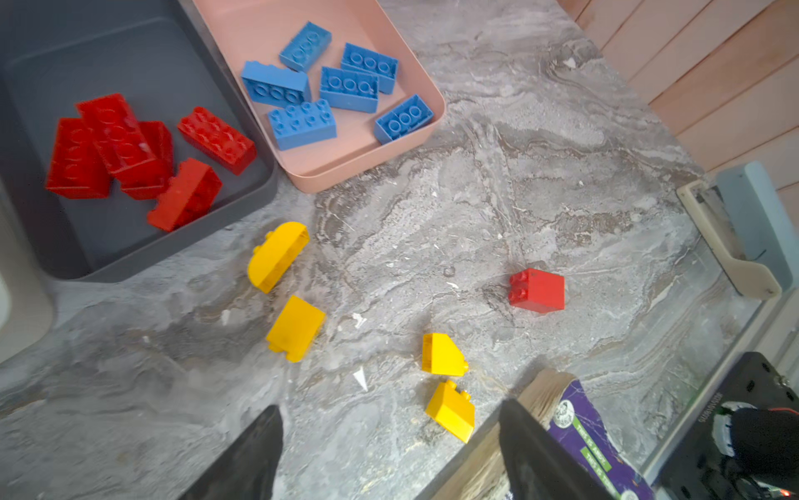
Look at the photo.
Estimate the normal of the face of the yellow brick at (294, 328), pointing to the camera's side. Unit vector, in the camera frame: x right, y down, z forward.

x=0.18, y=-0.32, z=-0.93

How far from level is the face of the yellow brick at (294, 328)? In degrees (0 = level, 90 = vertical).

1 degree

